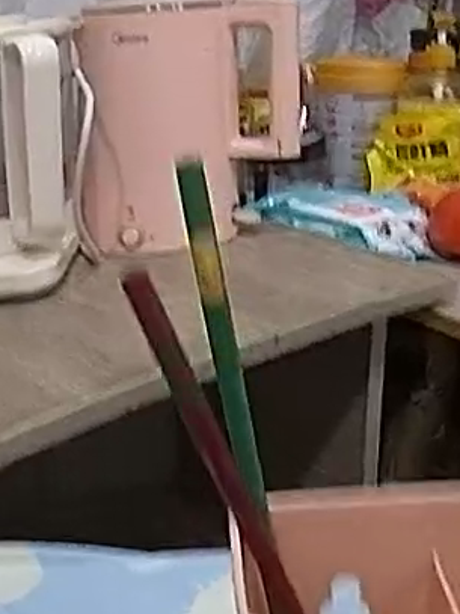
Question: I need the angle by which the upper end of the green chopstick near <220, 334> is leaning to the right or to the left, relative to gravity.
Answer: 9 degrees to the left

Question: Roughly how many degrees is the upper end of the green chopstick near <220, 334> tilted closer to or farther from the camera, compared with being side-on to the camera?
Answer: 6 degrees closer to the camera

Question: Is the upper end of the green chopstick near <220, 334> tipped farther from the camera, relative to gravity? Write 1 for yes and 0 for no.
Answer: 1

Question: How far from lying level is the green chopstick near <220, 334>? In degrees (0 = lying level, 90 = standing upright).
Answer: 70 degrees

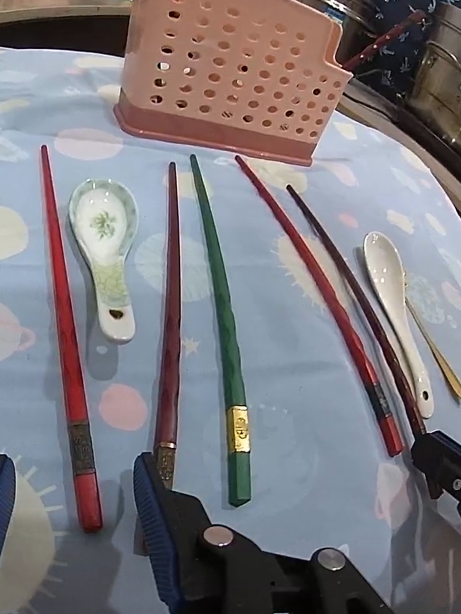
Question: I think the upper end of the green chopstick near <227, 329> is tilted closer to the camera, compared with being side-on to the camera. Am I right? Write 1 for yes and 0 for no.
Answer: 0

